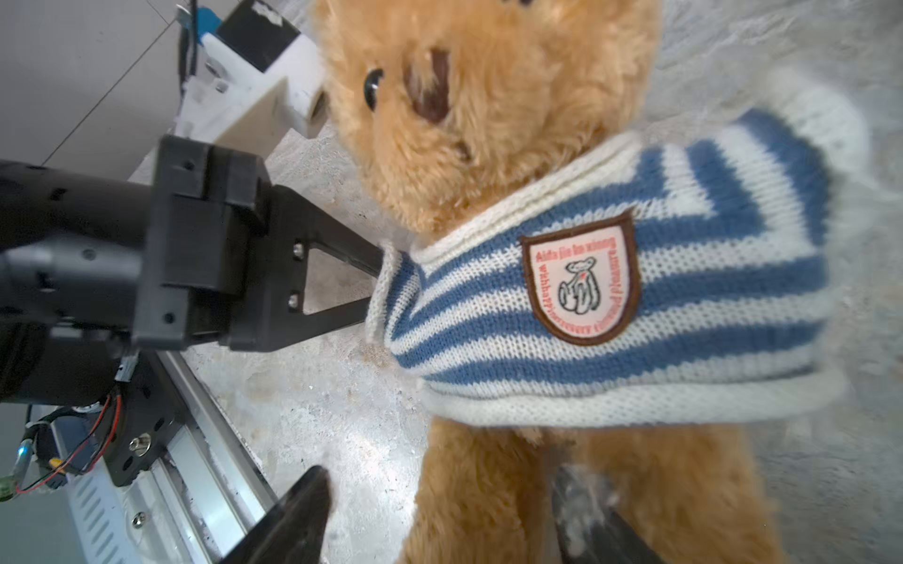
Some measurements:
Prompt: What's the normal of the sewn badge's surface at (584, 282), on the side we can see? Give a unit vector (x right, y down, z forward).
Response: [-0.41, -0.05, -0.91]

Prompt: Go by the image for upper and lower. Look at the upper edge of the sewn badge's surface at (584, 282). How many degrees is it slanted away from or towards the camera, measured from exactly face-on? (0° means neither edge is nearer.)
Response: 3 degrees away.

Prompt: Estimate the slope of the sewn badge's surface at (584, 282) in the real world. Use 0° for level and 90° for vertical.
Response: 22 degrees.

